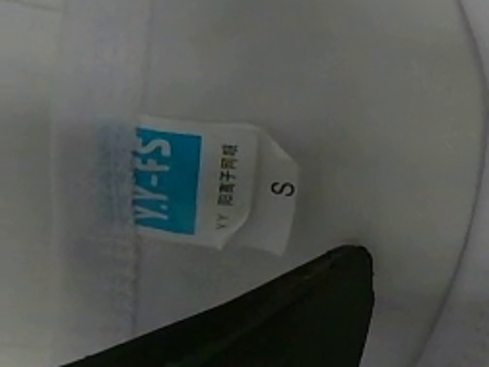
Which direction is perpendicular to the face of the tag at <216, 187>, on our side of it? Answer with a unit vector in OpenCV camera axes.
(-0.15, 0.38, -0.91)
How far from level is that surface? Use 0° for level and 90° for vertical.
0 degrees
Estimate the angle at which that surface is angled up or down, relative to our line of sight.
down by 23 degrees
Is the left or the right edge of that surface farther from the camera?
left
